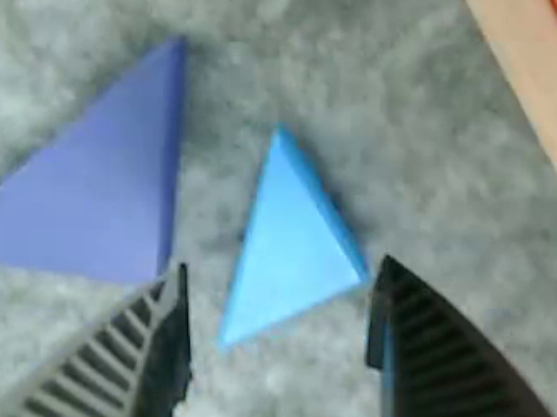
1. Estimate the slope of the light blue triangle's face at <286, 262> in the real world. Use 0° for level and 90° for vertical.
3°.
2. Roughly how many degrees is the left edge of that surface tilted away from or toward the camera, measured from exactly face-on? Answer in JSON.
{"direction": "away", "degrees": 4}
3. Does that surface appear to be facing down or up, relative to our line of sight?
Down.
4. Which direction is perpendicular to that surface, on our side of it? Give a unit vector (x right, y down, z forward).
x=-0.08, y=0.38, z=-0.92
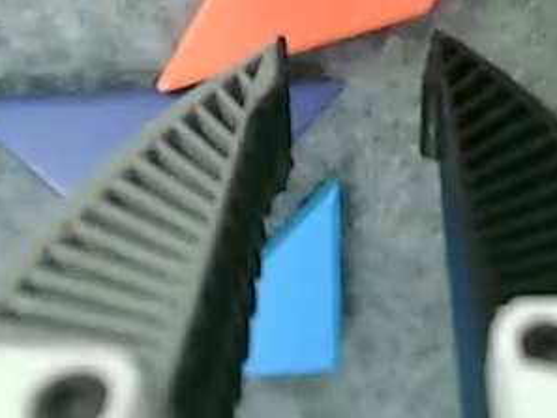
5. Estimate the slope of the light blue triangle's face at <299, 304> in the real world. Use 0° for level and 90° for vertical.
2°.
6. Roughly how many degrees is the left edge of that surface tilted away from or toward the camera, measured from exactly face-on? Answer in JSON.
{"direction": "toward", "degrees": 3}
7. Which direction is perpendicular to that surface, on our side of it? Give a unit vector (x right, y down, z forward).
x=0.02, y=0.30, z=-0.95
